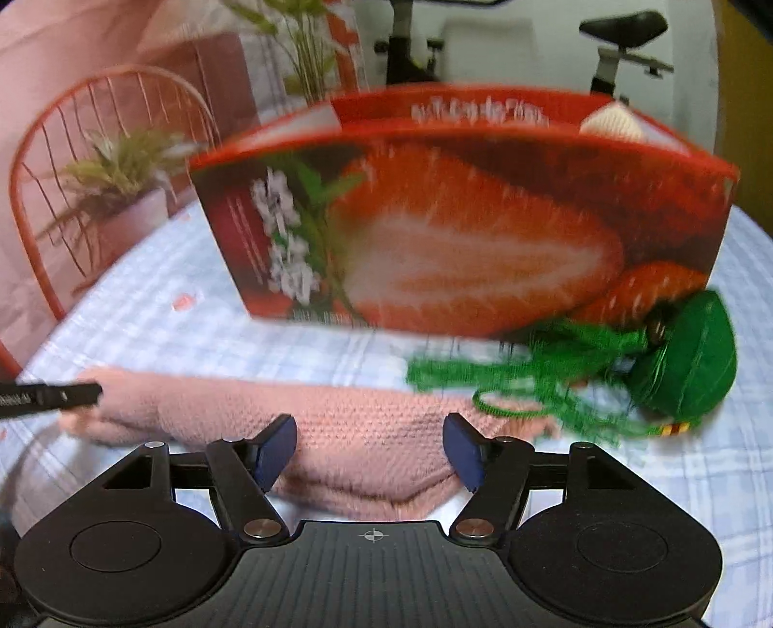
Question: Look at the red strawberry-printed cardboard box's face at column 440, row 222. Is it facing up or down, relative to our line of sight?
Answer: Down.

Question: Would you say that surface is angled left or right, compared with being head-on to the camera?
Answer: Left.

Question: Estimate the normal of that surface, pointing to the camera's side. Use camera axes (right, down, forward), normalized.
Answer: [-0.28, 0.65, -0.71]

